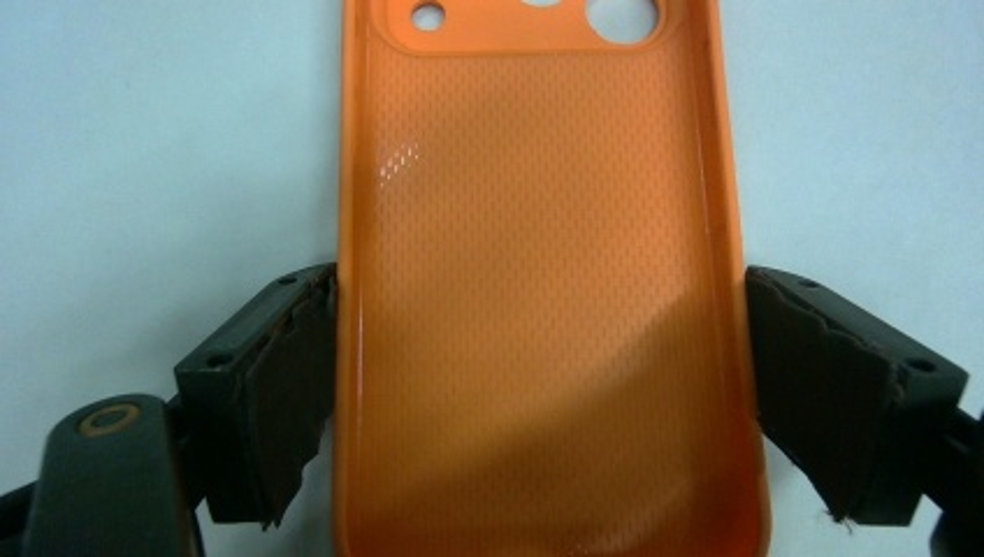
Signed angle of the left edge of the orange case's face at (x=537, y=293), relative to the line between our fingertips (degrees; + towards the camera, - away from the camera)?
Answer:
-2
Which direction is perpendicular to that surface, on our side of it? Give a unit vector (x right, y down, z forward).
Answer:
(-0.03, -0.15, -0.99)
